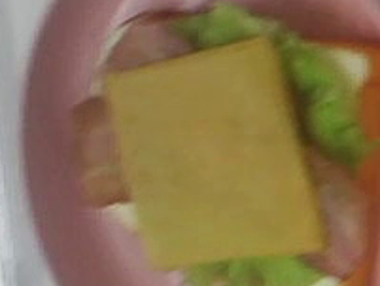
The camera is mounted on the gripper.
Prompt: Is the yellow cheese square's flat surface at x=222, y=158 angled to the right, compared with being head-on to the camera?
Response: no

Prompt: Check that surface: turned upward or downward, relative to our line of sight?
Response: downward

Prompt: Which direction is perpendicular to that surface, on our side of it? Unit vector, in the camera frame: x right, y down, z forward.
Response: [-0.69, 0.15, -0.70]

